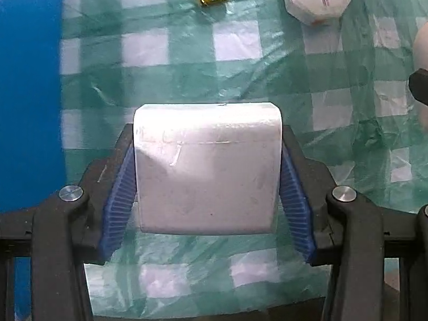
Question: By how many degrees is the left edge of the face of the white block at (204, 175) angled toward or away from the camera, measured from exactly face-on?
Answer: 0 deg

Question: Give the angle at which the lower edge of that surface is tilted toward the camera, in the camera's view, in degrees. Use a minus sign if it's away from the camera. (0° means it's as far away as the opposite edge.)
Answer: -18

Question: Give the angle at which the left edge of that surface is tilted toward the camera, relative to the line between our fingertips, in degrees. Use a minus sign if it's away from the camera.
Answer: -1

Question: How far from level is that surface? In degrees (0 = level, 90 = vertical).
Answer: 11 deg

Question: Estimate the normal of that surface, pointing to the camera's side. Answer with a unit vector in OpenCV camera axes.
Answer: (0.03, 0.27, -0.96)

